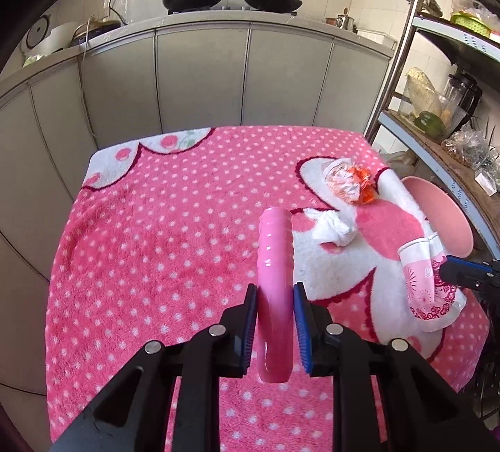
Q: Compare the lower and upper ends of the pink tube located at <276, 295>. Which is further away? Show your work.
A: Ends: upper <276, 207>; lower <275, 382>
Axis, lower to upper (right, down, forward): x=0.06, y=-0.86, z=0.51
Result: upper
